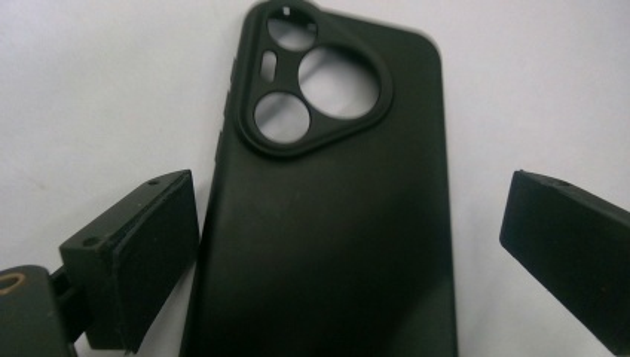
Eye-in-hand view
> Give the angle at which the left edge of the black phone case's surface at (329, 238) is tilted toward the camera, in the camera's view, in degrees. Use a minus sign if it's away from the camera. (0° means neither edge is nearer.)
12
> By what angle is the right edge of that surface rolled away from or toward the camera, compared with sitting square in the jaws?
Away by 10°.
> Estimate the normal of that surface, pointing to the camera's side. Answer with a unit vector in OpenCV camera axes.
x=0.17, y=-0.26, z=-0.95
